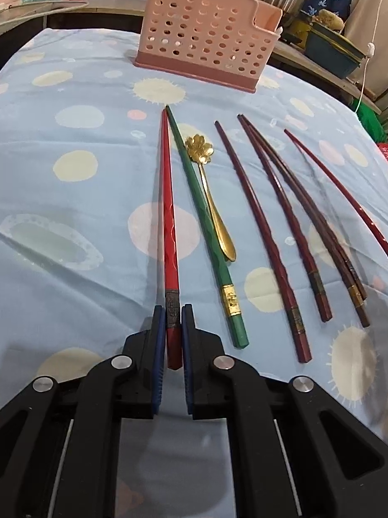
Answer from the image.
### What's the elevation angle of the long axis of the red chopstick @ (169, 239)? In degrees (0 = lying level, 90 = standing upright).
8°

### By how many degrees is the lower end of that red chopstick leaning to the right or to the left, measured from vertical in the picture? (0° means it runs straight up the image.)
right by 3°

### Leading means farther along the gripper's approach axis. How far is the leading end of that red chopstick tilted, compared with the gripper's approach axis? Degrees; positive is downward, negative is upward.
-38

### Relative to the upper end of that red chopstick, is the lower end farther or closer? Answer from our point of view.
closer

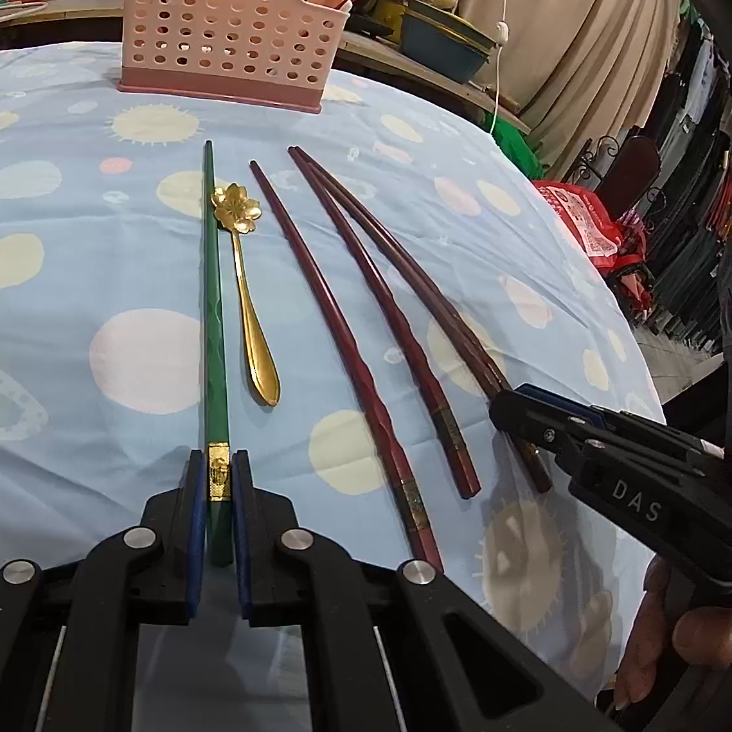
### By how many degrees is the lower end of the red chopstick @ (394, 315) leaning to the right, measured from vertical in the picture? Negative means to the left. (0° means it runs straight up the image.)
28

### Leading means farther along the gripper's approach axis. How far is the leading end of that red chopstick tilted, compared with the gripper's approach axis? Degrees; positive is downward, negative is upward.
-44

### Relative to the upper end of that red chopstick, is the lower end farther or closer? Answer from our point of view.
closer

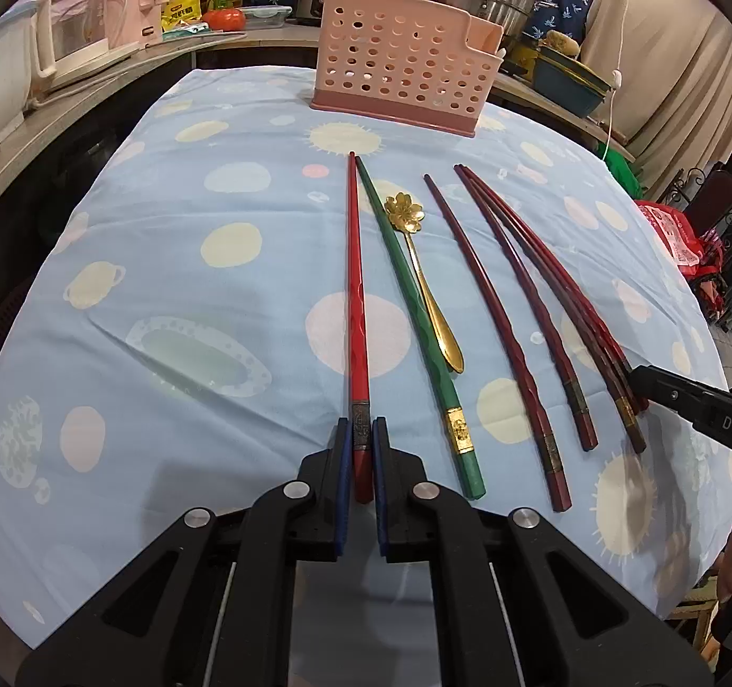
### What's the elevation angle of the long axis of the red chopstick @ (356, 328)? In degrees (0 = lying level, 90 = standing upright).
1°

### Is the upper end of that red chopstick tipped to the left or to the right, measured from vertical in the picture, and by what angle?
left by 2°

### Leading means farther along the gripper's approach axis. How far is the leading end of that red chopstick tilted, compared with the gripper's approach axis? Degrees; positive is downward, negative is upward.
-45

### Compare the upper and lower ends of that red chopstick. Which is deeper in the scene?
upper

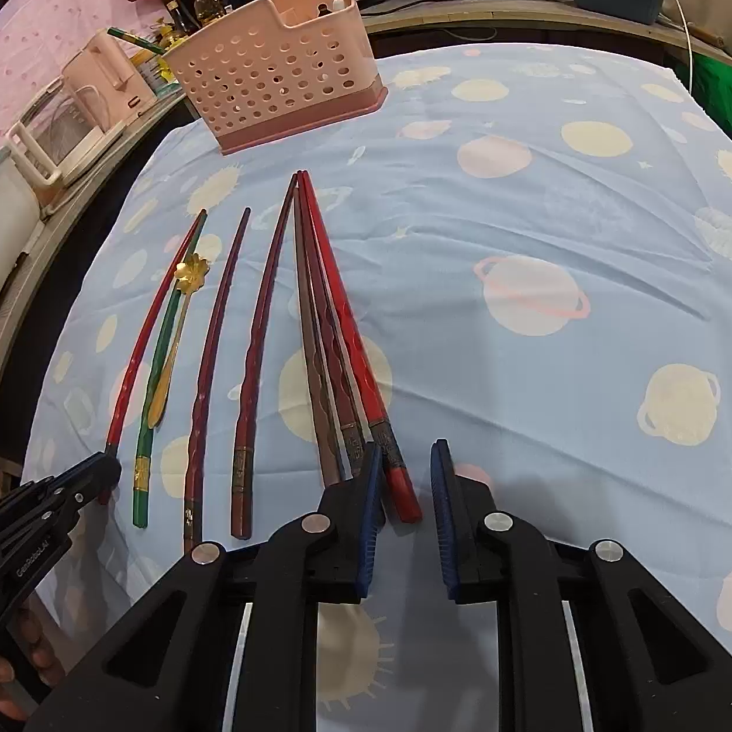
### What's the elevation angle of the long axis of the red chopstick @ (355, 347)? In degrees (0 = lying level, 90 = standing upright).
1°

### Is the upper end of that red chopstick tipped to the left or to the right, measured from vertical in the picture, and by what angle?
left by 18°

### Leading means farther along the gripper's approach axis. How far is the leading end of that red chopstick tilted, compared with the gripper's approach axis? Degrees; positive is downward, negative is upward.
-44

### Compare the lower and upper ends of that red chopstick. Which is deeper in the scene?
upper

